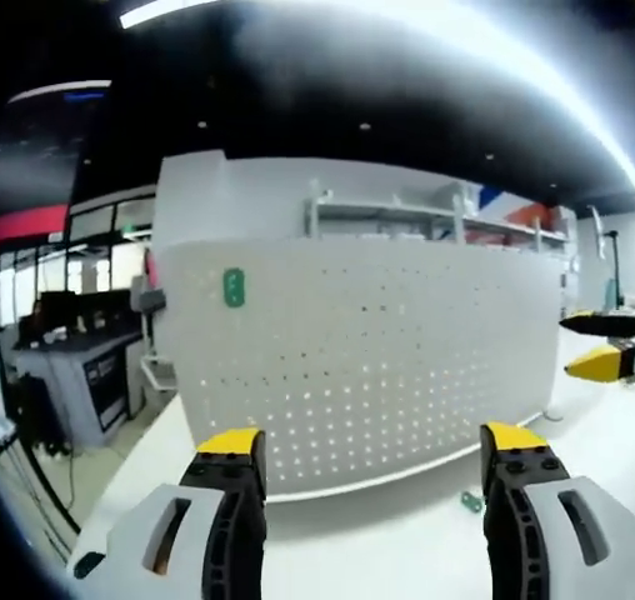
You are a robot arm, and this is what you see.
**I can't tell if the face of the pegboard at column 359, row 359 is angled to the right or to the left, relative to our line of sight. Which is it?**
right

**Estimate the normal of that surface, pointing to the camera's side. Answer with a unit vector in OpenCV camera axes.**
x=0.16, y=0.05, z=-0.99

